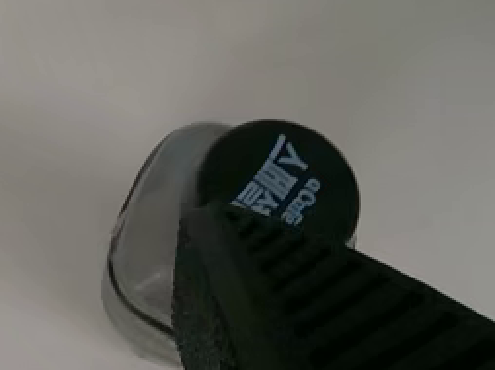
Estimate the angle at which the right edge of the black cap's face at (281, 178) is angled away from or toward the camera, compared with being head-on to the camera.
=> Away by 16°.
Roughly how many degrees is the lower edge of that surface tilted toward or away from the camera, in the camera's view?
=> Toward by 18°.
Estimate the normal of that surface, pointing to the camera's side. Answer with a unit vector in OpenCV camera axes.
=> (0.23, -0.30, -0.93)
